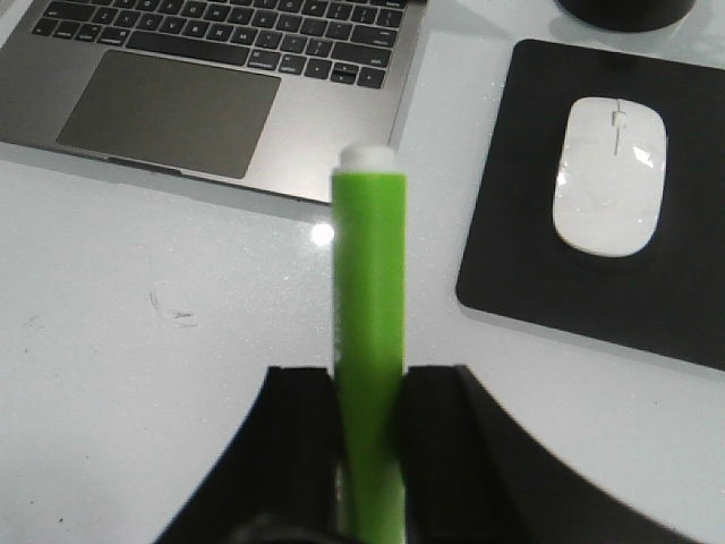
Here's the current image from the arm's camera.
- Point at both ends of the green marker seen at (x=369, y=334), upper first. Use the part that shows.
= (x=367, y=146) and (x=371, y=543)
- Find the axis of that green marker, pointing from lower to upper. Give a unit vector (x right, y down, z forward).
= (-0.01, -0.98, -0.18)
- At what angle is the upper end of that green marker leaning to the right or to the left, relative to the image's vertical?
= 0°.
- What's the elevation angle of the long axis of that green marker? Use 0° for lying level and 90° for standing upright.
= 34°.
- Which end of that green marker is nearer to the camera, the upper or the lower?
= The upper end.
